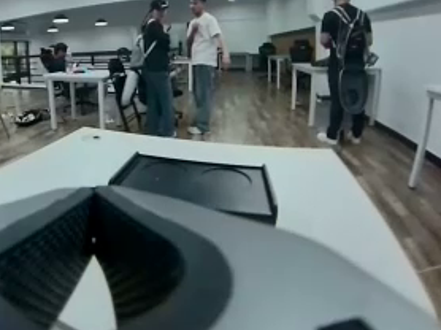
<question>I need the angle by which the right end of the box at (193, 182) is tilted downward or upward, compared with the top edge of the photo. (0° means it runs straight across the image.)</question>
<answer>11 degrees down</answer>
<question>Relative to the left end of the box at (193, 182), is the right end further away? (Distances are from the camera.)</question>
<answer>No</answer>
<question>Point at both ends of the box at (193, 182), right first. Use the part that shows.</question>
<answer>(281, 196) and (113, 163)</answer>
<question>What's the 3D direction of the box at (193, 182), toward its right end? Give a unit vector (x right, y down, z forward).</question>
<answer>(0.98, 0.15, -0.11)</answer>
